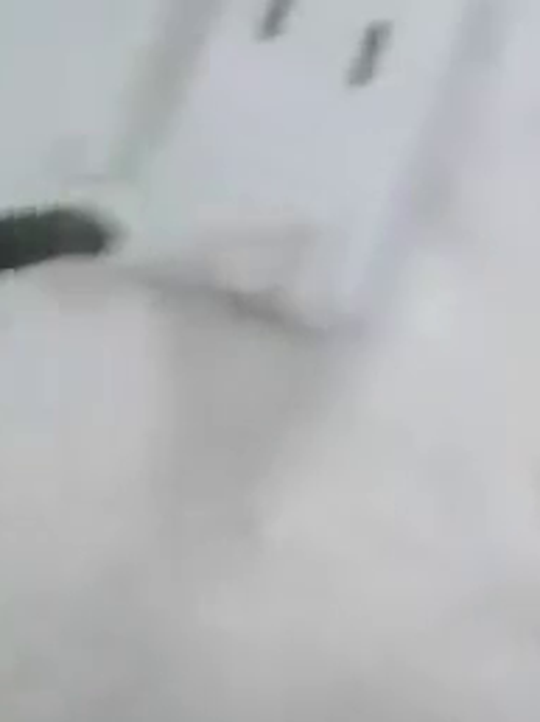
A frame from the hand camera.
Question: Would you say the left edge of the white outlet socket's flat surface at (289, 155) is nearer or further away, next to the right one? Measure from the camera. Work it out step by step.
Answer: Normal (right, down, forward): [-0.24, 0.12, -0.96]
Result: further away

